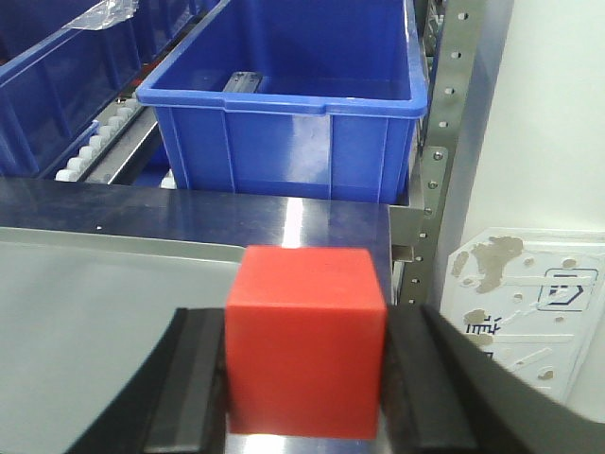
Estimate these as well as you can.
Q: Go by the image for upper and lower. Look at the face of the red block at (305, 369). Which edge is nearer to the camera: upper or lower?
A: Upper.
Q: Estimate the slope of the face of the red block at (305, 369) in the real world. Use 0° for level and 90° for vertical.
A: 77 degrees.
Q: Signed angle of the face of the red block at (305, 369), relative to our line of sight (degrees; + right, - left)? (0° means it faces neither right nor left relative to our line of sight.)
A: 3
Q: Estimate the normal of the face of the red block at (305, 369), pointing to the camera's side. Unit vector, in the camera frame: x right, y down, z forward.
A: [0.04, 0.36, -0.93]
